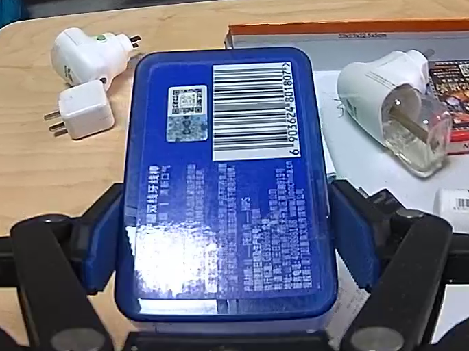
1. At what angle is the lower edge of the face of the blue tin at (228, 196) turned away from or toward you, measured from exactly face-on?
Toward me by 24°.
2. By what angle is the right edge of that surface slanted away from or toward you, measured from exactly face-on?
Toward me by 4°.
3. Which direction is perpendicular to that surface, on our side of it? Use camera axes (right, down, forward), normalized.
x=-0.06, y=-0.44, z=-0.90
